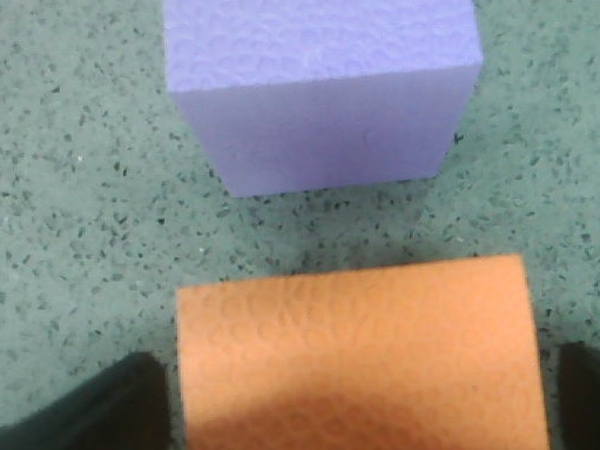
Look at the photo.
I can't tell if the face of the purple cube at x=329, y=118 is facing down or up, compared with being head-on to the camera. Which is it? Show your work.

Normal (right, down, forward): x=0.08, y=0.95, z=-0.30
Result: down

